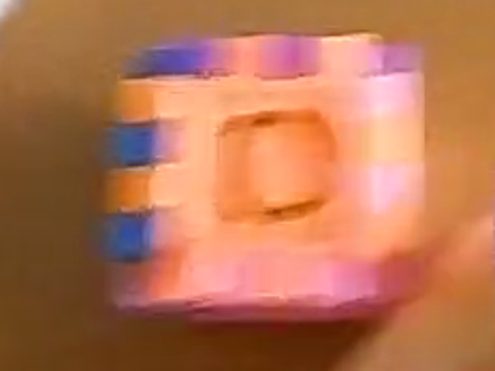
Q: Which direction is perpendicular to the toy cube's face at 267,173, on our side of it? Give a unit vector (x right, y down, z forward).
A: [-0.12, -0.17, -0.98]
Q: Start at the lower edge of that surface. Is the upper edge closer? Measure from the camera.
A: nope
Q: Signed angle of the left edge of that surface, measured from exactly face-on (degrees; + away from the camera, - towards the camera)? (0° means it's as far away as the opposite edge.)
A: 6
